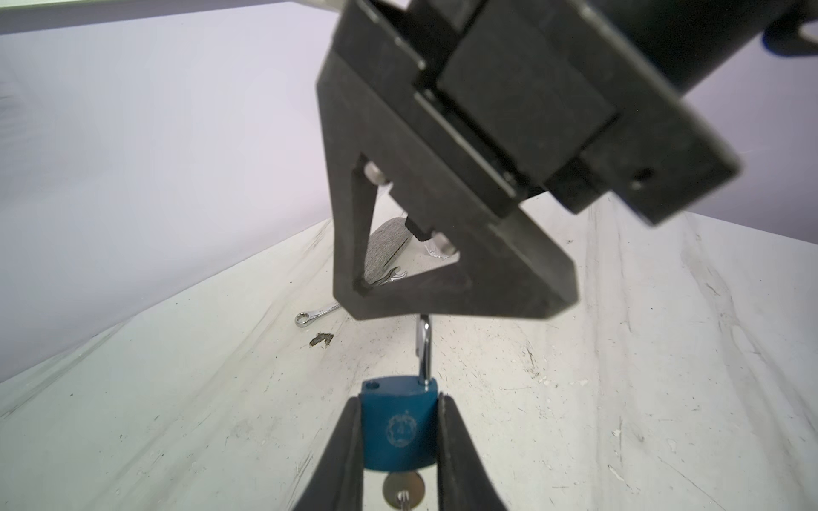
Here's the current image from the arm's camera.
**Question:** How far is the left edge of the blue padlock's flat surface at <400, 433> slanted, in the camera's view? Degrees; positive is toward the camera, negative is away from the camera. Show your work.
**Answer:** Normal (right, down, forward): [0.04, -0.02, -1.00]
Result: 1

